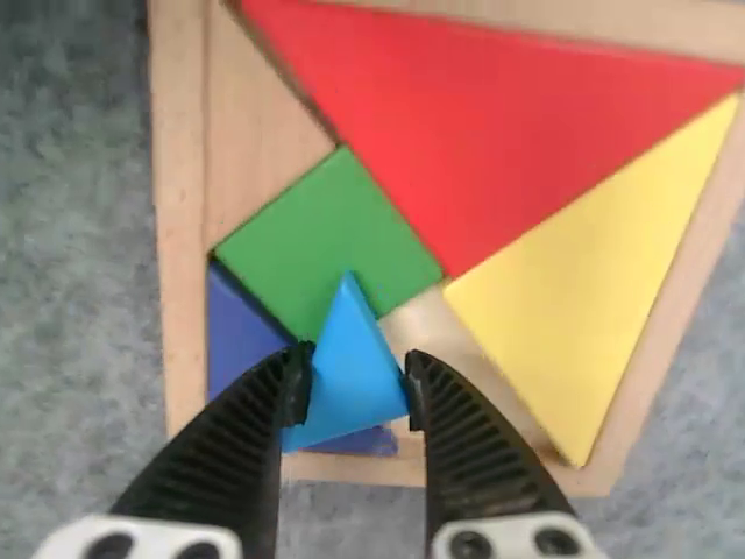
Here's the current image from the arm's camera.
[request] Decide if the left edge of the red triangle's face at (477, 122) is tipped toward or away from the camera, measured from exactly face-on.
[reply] toward
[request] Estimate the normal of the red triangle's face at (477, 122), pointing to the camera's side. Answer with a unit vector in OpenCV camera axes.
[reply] x=0.11, y=0.38, z=-0.92
